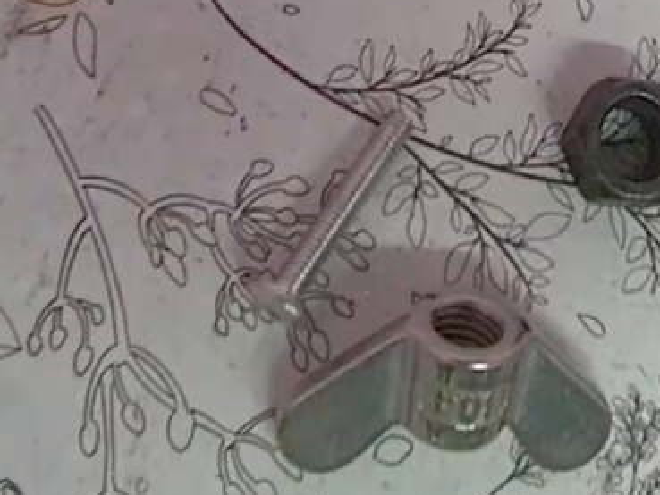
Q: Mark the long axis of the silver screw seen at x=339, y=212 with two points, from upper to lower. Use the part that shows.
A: x=410, y=109 and x=263, y=322
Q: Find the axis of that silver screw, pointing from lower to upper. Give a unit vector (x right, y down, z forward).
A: (0.58, -0.78, 0.23)
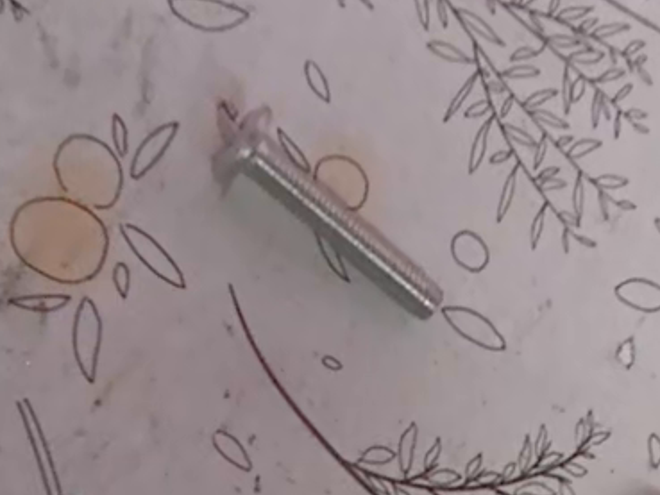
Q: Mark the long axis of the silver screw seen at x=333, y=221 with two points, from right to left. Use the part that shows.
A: x=438, y=312 and x=224, y=126
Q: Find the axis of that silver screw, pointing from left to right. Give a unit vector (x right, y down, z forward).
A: (0.77, 0.61, 0.17)
